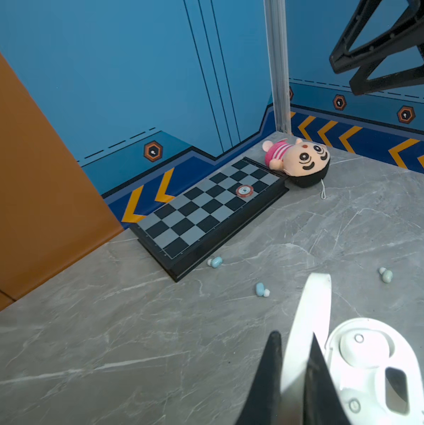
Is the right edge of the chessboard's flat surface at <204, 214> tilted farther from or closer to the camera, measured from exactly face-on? Closer to the camera
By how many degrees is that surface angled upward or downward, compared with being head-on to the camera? Upward by 50°
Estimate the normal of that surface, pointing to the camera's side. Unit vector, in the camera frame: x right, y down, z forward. (-0.26, -0.74, -0.62)
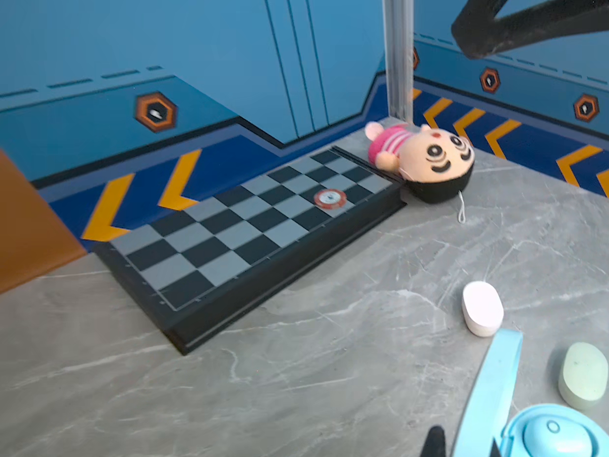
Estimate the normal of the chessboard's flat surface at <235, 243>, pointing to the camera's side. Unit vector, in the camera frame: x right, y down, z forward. (-0.19, -0.78, -0.60)
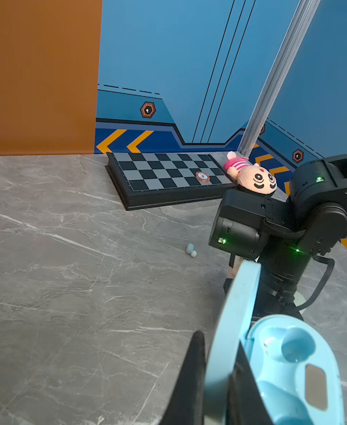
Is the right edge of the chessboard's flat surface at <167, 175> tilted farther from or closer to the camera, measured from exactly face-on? Farther from the camera
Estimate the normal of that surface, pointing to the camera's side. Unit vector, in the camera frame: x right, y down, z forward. (0.24, -0.74, -0.63)
